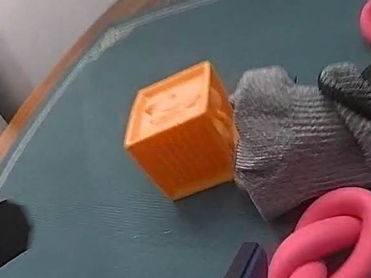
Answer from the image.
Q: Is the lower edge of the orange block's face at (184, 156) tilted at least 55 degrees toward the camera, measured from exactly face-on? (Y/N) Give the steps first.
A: Normal (right, down, forward): [-0.08, 0.65, -0.76]
Result: N
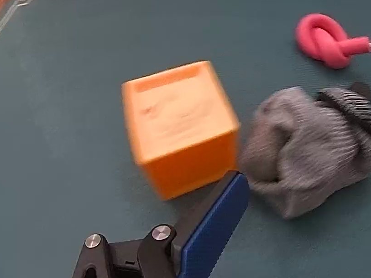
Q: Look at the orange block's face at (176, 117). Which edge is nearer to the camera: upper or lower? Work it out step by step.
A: Normal (right, down, forward): [-0.14, -0.52, -0.84]
Result: lower
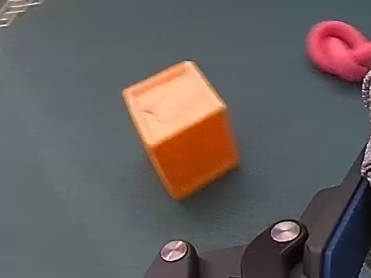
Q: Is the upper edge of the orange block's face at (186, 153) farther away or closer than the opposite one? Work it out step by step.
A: Normal (right, down, forward): [0.39, 0.59, -0.71]
Result: closer
